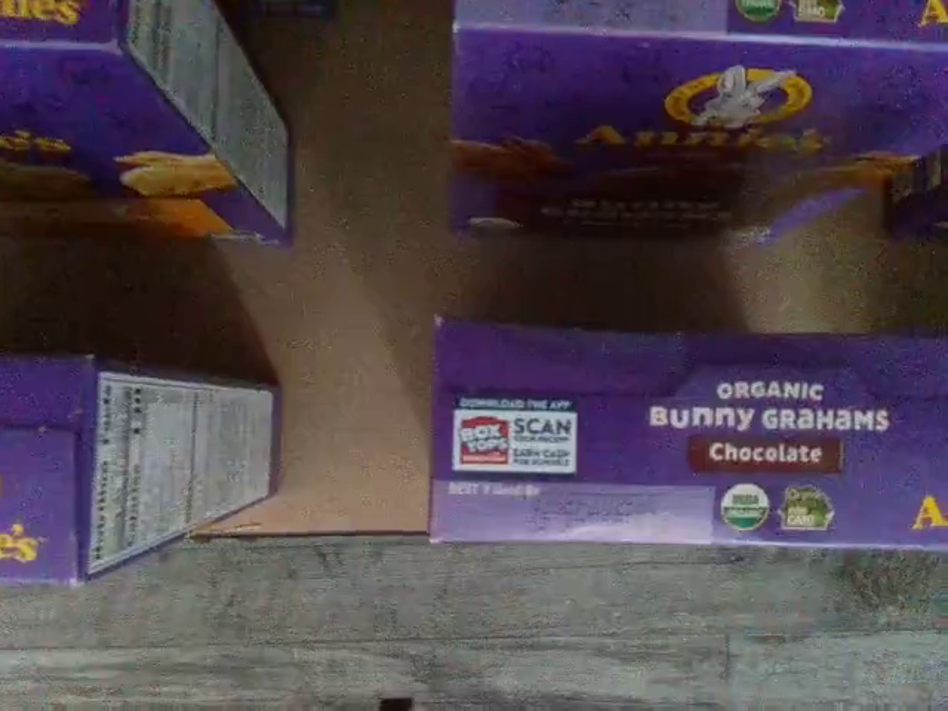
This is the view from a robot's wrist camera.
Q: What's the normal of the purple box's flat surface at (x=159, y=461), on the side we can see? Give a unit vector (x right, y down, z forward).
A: x=1.00, y=0.03, z=0.03
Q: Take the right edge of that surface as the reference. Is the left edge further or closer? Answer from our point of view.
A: closer
